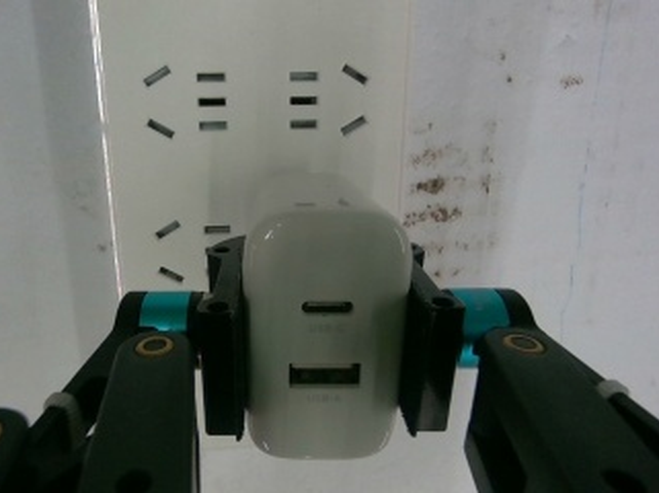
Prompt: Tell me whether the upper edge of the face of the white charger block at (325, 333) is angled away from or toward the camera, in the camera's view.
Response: Toward

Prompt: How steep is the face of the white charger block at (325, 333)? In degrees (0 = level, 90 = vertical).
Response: 3 deg

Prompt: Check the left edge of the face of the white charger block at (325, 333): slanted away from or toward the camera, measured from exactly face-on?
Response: Toward

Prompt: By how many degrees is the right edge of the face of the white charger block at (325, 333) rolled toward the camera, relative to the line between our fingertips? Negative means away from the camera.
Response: -1

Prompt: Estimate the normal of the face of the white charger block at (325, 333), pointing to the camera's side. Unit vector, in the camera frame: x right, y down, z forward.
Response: x=0.17, y=0.25, z=-0.95

